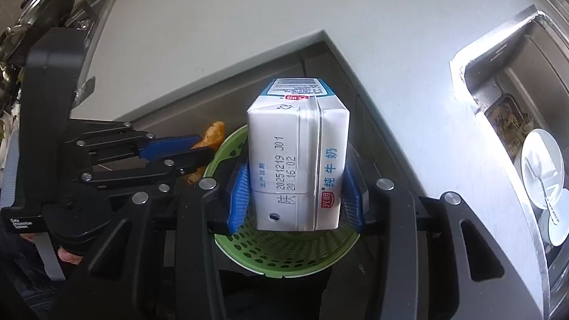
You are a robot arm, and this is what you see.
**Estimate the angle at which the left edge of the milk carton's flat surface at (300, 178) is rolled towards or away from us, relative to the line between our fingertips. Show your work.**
Normal (right, down, forward): (-0.04, 0.45, -0.89)
Line between the fingertips: (1.00, 0.01, -0.04)
Result: 0 degrees

